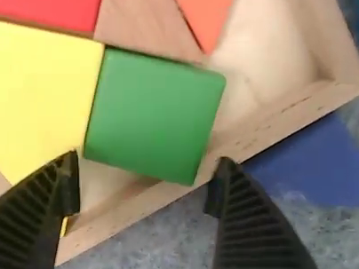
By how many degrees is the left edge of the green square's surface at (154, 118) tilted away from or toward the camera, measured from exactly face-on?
toward the camera by 6 deg
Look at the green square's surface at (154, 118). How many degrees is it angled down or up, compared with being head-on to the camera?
down by 18 deg
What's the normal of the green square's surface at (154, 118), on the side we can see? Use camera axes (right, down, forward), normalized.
x=0.16, y=0.35, z=-0.92
